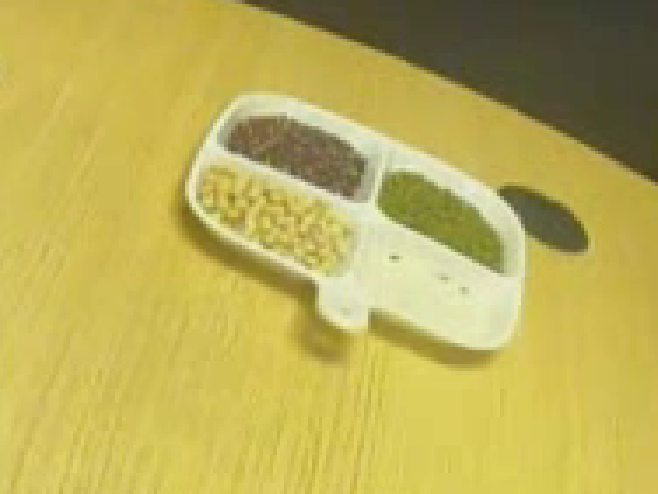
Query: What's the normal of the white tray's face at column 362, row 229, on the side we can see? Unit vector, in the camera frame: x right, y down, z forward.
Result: x=0.43, y=-0.68, z=-0.59
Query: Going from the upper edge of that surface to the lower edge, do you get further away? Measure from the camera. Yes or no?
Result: No.
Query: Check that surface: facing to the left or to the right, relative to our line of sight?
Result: Right.
